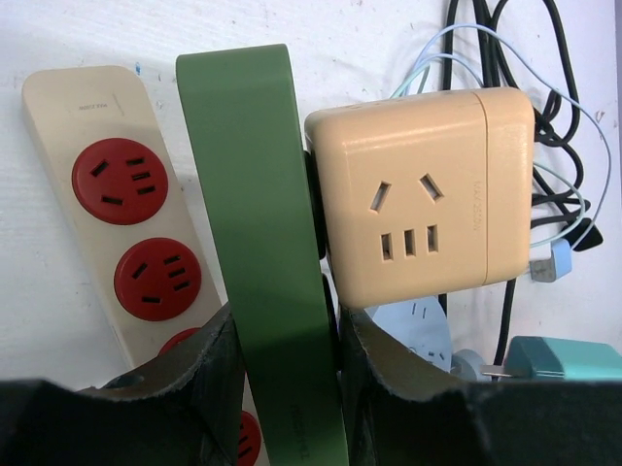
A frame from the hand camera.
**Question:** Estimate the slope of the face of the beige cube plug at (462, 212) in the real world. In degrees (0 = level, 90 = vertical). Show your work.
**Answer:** Normal (right, down, forward): (0.06, 0.31, -0.95)
Up: (0.57, -0.04, -0.82)
Result: 37°.

